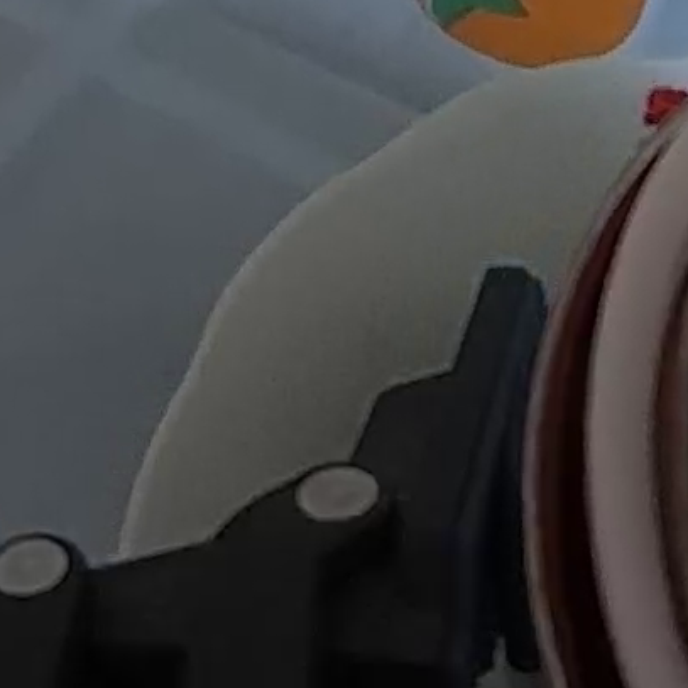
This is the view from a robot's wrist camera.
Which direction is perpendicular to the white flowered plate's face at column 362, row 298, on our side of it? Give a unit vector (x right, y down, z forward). [0.10, -0.31, -0.94]
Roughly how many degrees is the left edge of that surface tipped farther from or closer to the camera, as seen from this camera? Closer to the camera by 7 degrees.
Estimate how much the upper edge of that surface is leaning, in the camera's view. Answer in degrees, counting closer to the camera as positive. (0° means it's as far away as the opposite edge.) -21
